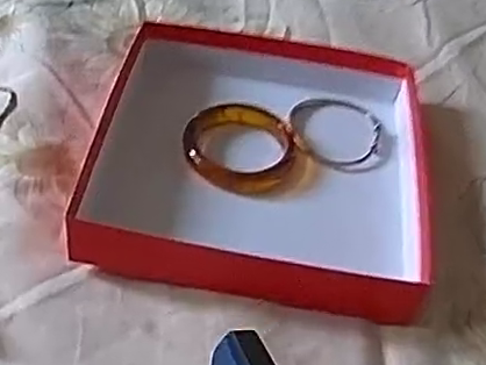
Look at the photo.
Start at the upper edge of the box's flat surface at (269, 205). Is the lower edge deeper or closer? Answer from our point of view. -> closer
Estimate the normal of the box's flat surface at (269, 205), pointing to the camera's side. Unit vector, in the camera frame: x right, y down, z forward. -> [0.13, -0.68, -0.72]
